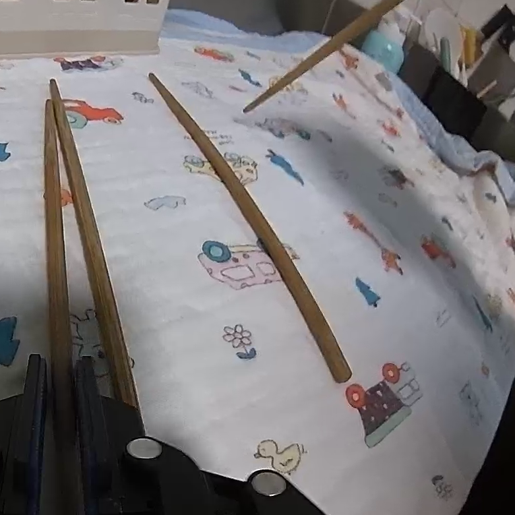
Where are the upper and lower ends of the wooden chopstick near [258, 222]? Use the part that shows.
[148, 75] and [345, 382]
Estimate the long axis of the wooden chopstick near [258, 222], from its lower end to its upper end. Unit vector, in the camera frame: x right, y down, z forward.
[-0.46, -0.77, 0.44]
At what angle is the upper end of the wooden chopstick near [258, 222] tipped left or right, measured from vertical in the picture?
33 deg left
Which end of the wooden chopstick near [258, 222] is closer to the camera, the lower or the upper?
lower
